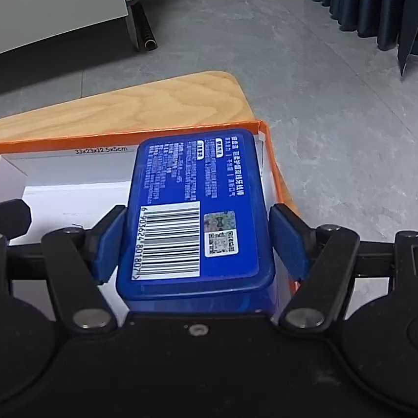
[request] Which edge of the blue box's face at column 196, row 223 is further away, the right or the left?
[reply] Left.
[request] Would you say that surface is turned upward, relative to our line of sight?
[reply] Yes.
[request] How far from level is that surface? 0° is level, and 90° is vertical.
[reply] 6°.
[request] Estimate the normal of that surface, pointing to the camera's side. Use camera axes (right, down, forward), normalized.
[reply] [-0.12, -0.64, -0.76]
